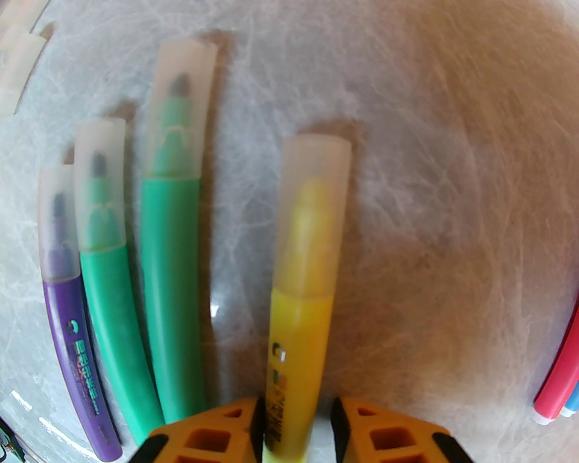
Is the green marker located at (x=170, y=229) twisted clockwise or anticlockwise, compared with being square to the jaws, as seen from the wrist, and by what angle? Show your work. Ends: upper (x=191, y=40); lower (x=186, y=422)
Axis, lower to upper (right, down, forward): x=0.05, y=-0.99, z=-0.09
Fingers: x=0.01, y=-0.41, z=0.91
Result: clockwise by 4 degrees
